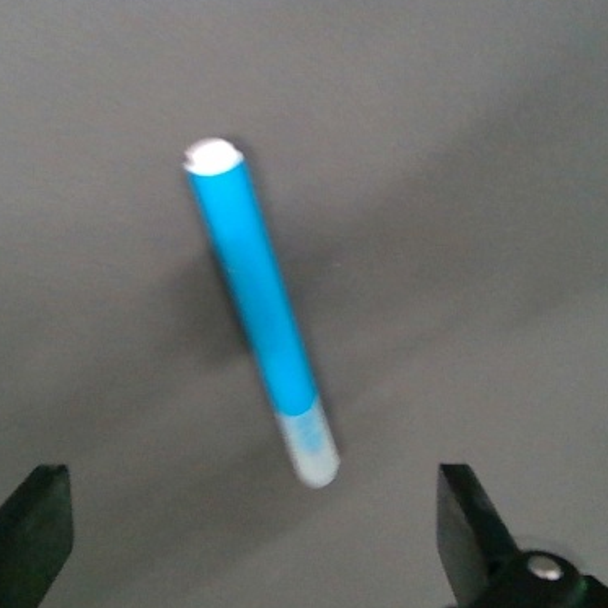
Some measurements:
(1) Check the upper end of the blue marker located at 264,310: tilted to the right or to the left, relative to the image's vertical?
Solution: Left
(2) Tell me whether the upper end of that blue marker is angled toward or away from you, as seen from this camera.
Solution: Toward
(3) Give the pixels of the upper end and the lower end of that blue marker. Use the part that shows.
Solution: 207,139 and 323,486
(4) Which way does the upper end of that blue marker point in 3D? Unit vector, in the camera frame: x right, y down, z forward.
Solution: [-0.23, -0.79, -0.56]
